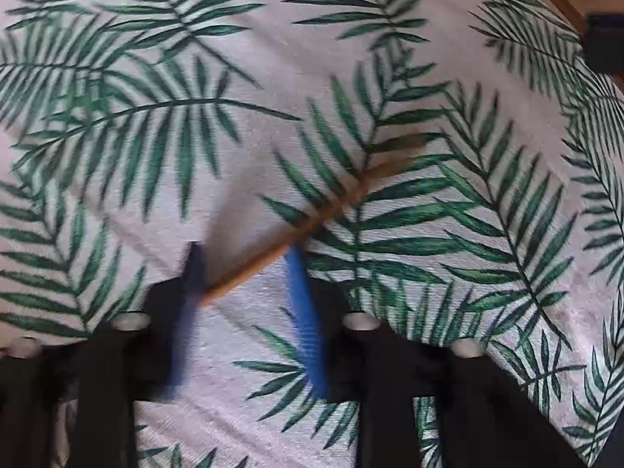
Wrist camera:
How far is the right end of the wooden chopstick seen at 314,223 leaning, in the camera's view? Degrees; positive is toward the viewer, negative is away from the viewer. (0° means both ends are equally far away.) -17
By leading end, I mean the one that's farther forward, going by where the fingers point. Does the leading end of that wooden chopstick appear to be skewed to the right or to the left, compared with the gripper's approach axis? To the right
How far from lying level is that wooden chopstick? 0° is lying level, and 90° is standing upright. 0 degrees
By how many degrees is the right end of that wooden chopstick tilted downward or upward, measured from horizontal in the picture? Upward by 36 degrees
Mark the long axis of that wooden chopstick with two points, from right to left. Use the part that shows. 425,137 and 197,301
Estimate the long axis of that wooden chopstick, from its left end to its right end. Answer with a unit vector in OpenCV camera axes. x=0.79, y=-0.57, z=0.22
